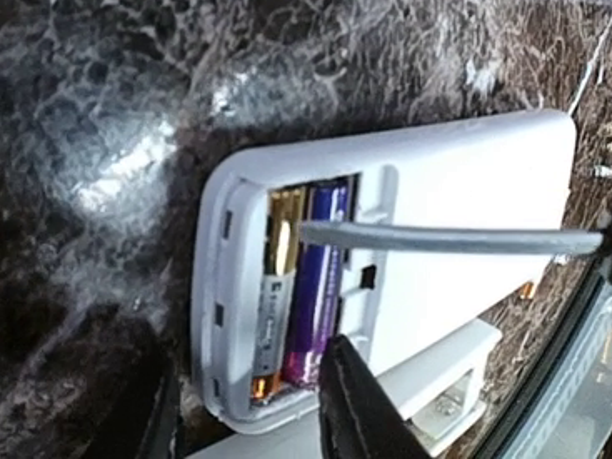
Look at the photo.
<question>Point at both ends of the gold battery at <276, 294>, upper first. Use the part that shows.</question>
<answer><287, 186> and <263, 402></answer>
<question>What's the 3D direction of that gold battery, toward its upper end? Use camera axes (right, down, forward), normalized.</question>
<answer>(0.10, -0.92, -0.37)</answer>
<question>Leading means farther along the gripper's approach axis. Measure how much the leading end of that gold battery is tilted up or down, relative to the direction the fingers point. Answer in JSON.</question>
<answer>{"direction": "up", "degrees": 72}</answer>
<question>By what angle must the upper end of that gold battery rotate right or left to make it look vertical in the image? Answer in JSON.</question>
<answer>{"turn": "left", "degrees": 6}</answer>
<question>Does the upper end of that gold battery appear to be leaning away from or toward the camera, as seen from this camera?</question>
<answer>Toward</answer>
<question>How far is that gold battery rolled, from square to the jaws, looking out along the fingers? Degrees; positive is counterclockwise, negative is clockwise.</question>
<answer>-6</answer>
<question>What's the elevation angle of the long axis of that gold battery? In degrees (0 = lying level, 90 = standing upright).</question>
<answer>1 degree</answer>
